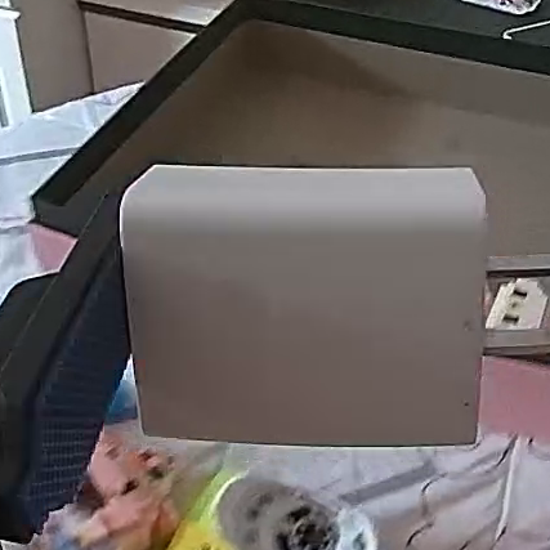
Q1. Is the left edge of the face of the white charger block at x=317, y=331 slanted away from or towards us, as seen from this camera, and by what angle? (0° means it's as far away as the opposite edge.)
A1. 3 degrees away

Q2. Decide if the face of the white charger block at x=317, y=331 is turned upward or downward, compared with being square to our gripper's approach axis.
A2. up

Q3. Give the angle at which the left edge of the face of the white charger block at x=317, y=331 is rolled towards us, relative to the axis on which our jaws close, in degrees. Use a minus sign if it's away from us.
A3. -1

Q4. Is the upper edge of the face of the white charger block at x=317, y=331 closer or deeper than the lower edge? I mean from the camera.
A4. closer

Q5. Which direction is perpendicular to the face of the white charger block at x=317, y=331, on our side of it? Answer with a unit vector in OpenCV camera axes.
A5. [-0.11, 0.29, -0.95]

